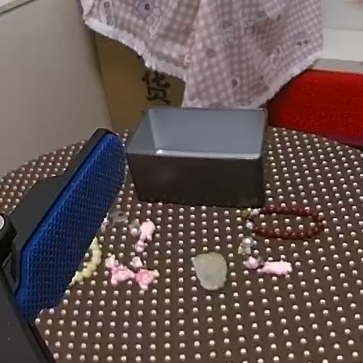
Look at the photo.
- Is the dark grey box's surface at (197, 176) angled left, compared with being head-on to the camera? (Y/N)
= Y
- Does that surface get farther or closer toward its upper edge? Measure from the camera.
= closer
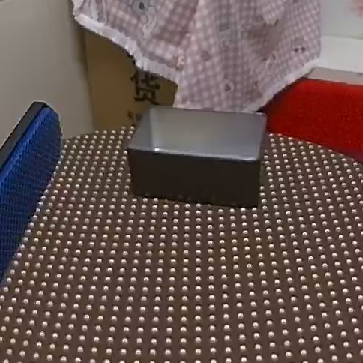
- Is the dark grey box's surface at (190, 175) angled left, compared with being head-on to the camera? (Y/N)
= Y
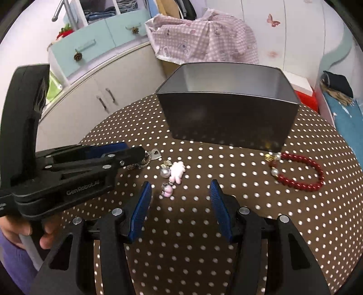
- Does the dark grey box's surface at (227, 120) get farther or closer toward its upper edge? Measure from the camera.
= closer
